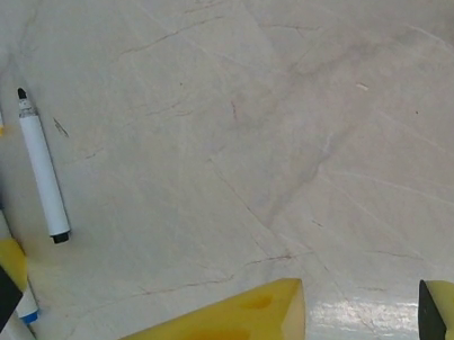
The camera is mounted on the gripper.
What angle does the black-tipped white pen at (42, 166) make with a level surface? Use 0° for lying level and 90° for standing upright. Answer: 0°
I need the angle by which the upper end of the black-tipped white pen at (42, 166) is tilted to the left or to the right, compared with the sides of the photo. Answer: 15° to the left
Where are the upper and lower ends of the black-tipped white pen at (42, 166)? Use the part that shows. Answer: (21, 88) and (63, 242)
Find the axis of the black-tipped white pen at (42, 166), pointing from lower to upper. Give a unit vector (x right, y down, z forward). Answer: x=-0.23, y=-0.97, z=-0.10
